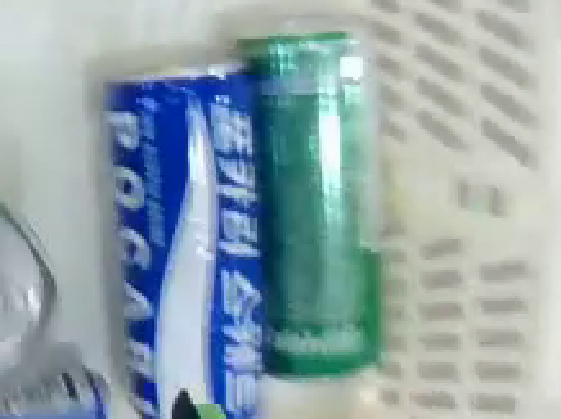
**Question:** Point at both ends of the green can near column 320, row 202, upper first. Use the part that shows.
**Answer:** column 309, row 27 and column 321, row 376

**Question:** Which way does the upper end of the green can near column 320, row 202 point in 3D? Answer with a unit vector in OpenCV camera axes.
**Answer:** [-0.04, -0.98, -0.21]

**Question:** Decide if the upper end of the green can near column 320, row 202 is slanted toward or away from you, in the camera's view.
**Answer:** Toward me.

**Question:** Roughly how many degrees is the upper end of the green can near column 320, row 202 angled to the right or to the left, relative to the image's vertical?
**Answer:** 2 degrees to the left.

